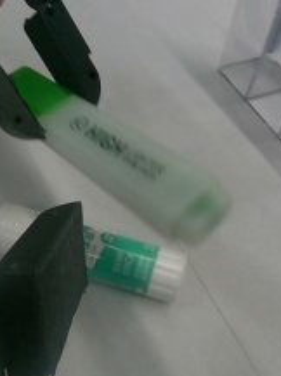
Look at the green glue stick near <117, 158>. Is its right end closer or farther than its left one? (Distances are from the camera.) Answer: Closer.
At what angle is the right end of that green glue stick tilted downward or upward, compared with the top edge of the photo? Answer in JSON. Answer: {"direction": "down", "degrees": 35}
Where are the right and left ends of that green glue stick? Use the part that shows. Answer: <216, 228> and <8, 80>
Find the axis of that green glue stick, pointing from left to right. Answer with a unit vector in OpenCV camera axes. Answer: [0.70, 0.51, -0.51]
